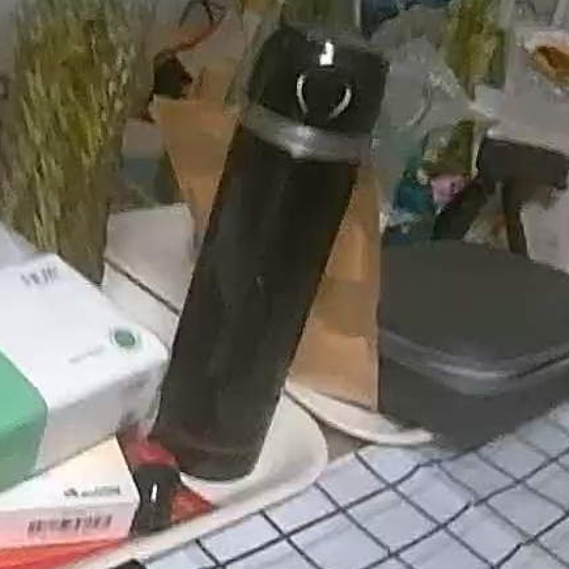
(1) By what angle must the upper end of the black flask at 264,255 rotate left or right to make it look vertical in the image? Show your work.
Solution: Ends: upper 334,35; lower 192,475
Result: Turn it left by 18°.
